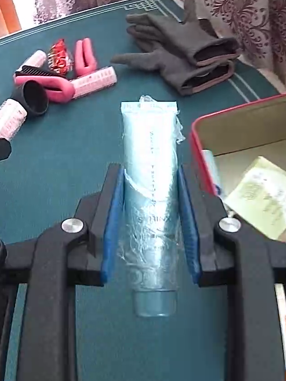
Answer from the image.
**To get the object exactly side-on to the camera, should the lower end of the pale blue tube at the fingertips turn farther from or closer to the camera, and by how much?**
turn it 1 degree farther from the camera

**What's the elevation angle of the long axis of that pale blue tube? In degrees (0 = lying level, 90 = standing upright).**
27 degrees

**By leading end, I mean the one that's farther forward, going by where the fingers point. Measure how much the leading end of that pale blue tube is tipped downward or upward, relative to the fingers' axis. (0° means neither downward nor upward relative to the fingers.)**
53 degrees up

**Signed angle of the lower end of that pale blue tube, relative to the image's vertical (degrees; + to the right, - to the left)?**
1

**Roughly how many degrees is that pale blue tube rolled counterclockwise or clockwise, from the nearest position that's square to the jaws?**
1 degree CCW

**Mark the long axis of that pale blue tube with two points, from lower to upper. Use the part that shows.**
(153, 316) and (149, 100)

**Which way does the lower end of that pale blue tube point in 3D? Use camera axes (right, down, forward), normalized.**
(0.01, 1.00, -0.08)

